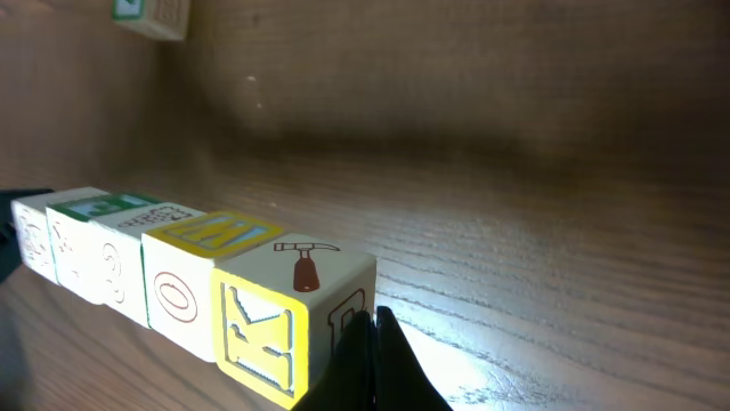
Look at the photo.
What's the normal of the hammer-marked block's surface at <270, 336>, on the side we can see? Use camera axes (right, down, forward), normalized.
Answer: (-0.46, 0.15, -0.88)
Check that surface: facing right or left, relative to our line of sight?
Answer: left
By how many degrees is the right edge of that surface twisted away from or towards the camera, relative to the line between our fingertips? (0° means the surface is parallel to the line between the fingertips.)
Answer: 27 deg towards
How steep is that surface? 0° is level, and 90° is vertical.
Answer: 9 deg
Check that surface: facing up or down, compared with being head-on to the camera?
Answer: down
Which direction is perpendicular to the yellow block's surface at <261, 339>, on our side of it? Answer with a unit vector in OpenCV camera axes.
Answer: (-0.46, 0.15, -0.88)
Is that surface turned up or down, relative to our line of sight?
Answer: down
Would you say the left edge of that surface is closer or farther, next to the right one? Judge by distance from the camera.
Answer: farther
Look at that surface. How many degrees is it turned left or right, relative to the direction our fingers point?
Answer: 28 deg left
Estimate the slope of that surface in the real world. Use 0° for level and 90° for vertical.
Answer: 9 deg
